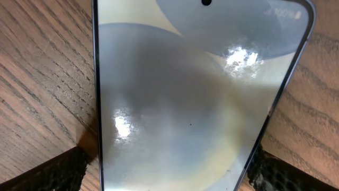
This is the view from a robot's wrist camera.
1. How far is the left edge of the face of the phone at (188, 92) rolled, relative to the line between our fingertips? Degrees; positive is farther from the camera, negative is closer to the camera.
1
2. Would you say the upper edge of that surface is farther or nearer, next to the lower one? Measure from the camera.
nearer
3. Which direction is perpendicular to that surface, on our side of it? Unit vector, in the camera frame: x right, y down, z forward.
x=-0.02, y=0.41, z=-0.91
